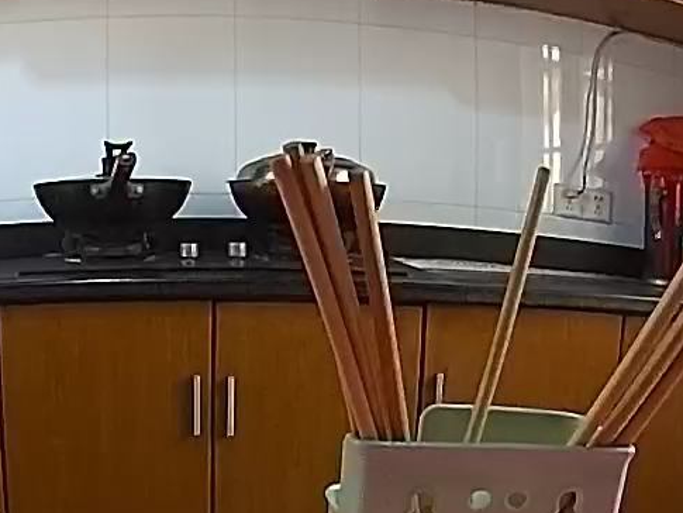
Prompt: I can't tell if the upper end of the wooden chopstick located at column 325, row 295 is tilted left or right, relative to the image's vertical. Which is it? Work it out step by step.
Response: Ends: upper column 279, row 154; lower column 368, row 438
Result: Left.

